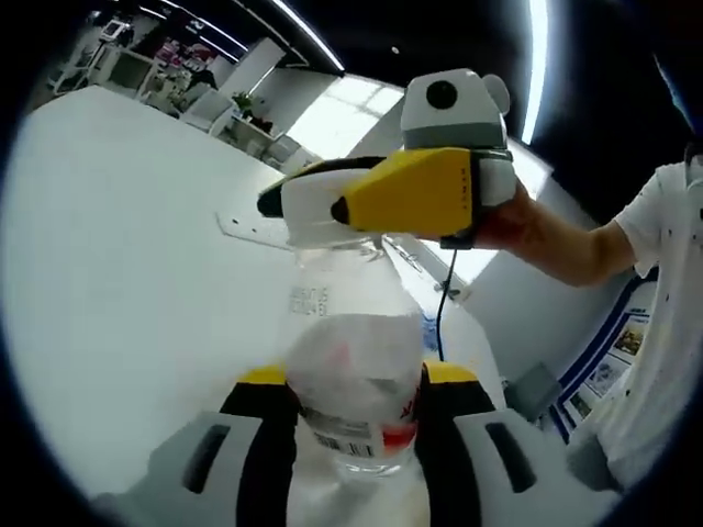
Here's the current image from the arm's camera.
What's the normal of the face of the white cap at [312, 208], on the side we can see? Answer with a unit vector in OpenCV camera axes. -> [-0.34, 0.17, -0.92]
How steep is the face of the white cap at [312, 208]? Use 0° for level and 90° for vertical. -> 84 degrees
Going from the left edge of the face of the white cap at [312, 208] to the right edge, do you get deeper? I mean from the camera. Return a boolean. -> false
